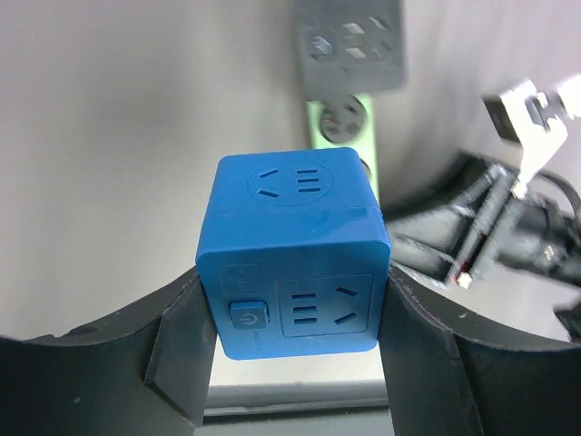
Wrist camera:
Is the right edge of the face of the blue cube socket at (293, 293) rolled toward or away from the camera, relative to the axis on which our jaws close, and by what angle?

away by 3 deg

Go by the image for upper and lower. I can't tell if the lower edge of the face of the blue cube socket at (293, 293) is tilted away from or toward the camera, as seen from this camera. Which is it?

away

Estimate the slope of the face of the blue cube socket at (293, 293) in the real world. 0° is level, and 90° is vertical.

27 deg

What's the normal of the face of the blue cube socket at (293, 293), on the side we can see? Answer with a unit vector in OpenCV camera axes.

x=0.02, y=0.56, z=-0.83

